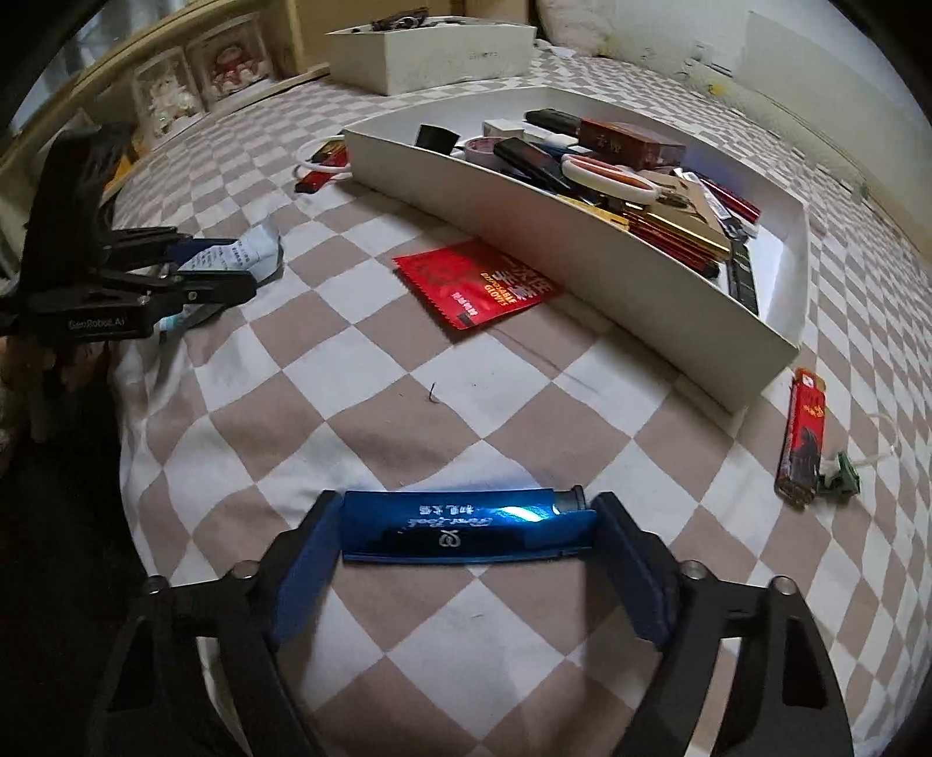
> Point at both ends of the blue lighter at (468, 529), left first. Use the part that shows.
(340, 525) and (596, 521)
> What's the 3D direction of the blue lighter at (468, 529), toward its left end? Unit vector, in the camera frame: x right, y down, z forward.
(-1.00, 0.00, -0.03)
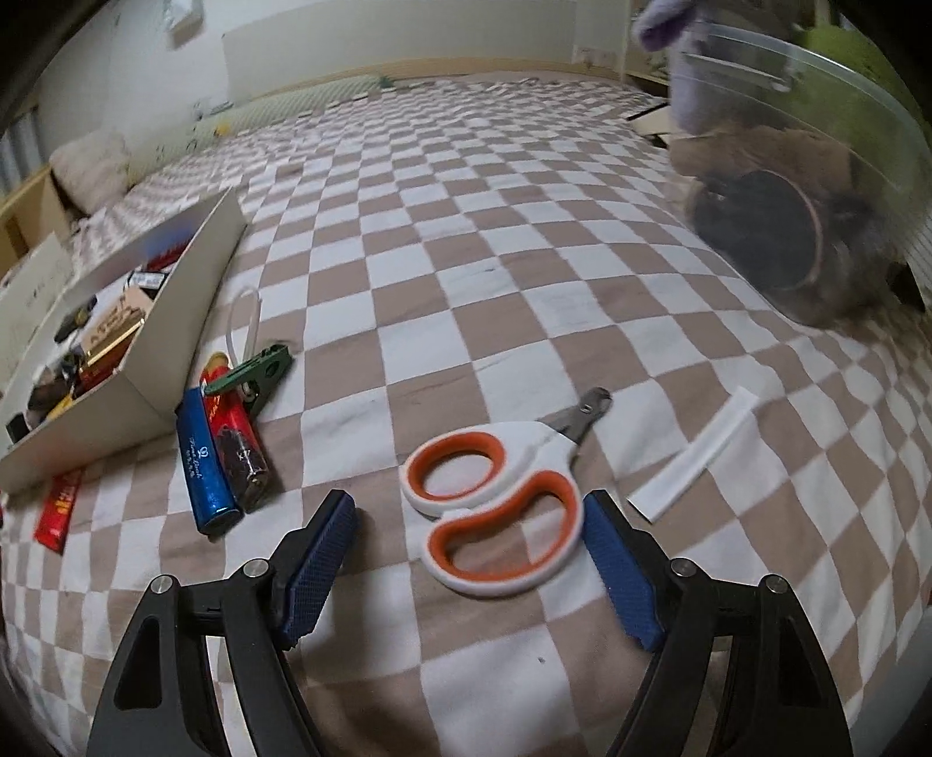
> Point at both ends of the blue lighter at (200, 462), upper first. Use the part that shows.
(185, 389) and (223, 533)
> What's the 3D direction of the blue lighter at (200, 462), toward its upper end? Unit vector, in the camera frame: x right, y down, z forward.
(-0.63, -0.59, 0.50)
